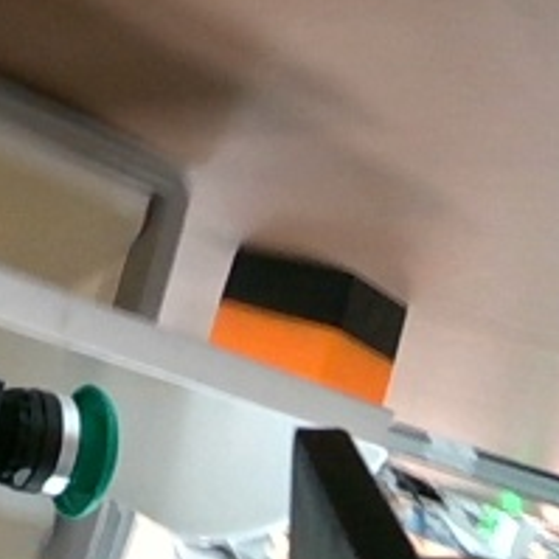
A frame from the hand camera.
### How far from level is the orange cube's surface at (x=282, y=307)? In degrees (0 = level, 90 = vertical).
89 degrees

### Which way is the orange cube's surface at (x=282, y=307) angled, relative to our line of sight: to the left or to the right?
to the left

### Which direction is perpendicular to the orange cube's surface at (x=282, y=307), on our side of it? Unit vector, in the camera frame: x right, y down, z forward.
[-0.64, -0.29, -0.72]

